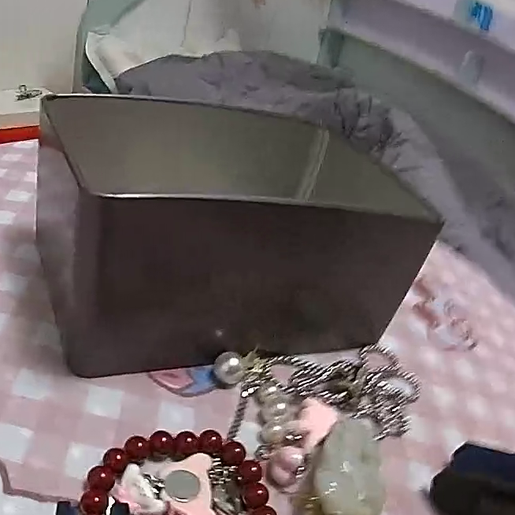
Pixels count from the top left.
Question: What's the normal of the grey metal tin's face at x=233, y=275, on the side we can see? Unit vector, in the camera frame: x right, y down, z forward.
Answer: (0.44, 0.58, -0.69)

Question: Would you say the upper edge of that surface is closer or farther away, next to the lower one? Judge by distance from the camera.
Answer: closer

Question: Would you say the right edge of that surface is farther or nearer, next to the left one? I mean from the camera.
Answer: farther

